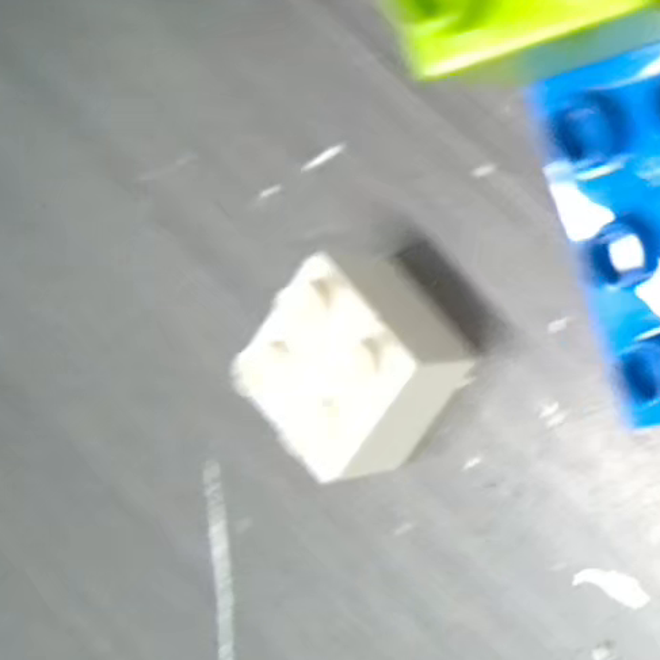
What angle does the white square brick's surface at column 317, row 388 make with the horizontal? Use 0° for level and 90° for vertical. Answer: 3°
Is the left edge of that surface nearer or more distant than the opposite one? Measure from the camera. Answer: more distant
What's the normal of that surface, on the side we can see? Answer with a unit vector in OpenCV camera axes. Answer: [-0.72, 0.01, -0.69]
